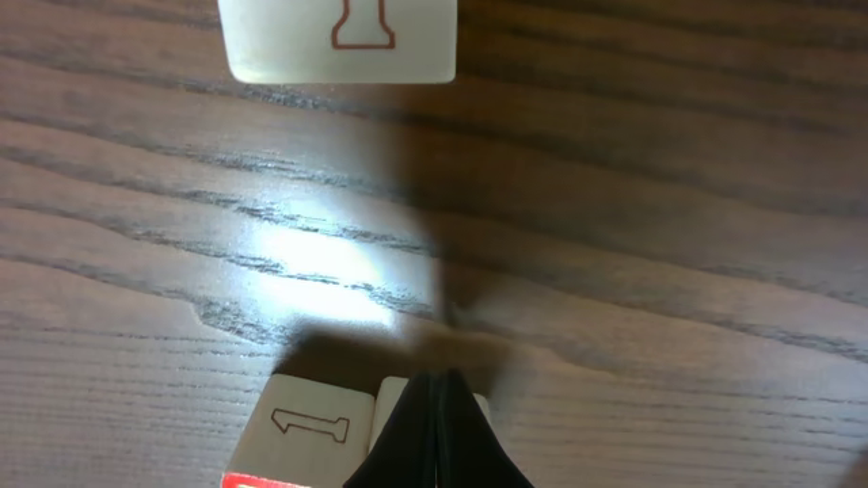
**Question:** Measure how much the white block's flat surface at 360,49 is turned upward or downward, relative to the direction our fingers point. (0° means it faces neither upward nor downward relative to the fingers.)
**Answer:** down by 4 deg

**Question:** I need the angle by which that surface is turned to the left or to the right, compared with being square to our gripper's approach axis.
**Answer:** left by 1 deg

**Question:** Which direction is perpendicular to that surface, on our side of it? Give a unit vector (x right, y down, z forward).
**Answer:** x=-0.02, y=0.48, z=-0.88

